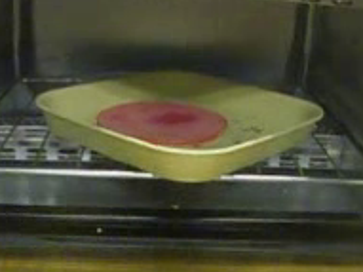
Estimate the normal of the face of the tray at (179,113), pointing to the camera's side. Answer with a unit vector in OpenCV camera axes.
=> [0.06, -0.89, -0.45]
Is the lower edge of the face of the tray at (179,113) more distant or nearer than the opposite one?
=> Nearer.
